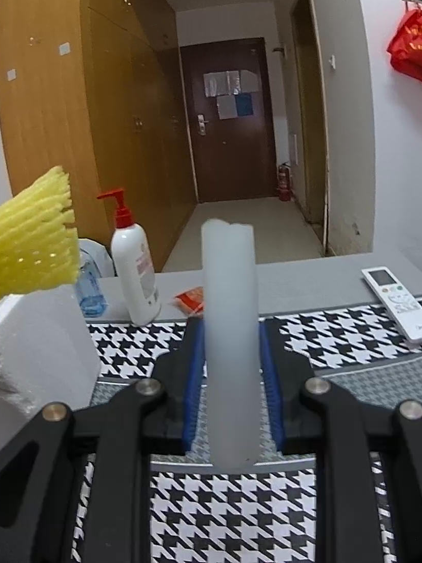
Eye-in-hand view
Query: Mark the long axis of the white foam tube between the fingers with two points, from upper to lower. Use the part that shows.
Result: (229,219) and (234,473)
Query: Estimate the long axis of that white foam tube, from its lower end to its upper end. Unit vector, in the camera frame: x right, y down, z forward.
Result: x=-0.01, y=-0.99, z=0.17
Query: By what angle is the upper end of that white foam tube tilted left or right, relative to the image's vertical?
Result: left by 1 degree
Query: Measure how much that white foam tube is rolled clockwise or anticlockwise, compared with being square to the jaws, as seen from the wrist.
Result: anticlockwise by 2 degrees
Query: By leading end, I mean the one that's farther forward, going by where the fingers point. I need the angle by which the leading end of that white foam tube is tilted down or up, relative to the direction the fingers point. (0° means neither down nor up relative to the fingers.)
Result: up by 59 degrees
